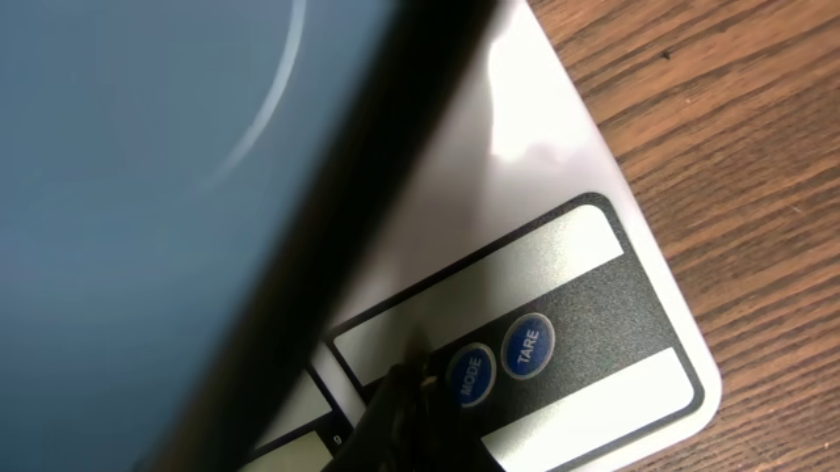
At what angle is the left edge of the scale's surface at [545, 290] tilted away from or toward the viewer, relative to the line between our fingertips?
3 deg away
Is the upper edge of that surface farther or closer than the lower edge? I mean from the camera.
closer
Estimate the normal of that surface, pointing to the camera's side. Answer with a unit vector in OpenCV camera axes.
(-0.07, 0.15, -0.99)
